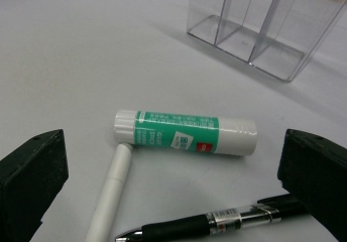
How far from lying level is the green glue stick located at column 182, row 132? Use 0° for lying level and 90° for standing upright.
0°
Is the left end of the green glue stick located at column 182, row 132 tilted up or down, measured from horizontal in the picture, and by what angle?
6° up
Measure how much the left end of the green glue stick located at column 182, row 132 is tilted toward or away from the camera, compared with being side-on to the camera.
3° toward the camera
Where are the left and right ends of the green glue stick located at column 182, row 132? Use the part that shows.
column 114, row 124 and column 256, row 140
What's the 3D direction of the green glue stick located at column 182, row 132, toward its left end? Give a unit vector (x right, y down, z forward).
[-0.99, -0.11, 0.00]
